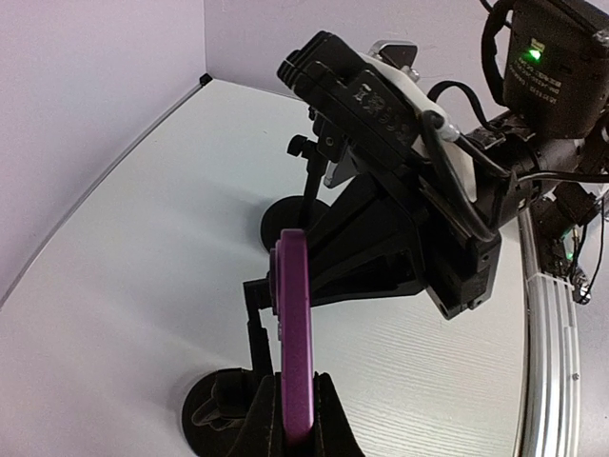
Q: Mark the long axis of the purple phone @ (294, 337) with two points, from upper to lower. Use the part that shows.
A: (288, 229) and (301, 445)
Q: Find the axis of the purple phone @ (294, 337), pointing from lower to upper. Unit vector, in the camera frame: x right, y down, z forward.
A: x=-0.07, y=-0.86, z=0.51
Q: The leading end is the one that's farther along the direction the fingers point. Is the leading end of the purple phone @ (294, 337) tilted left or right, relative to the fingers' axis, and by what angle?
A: 4 deg left
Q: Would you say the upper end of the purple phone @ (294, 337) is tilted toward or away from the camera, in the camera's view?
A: away
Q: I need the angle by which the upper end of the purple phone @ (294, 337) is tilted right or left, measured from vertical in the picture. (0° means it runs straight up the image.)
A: 3 deg left
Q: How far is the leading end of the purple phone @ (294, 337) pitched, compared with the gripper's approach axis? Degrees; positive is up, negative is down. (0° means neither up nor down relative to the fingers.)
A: 33
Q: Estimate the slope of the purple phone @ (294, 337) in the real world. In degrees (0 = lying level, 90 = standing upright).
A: 5 deg
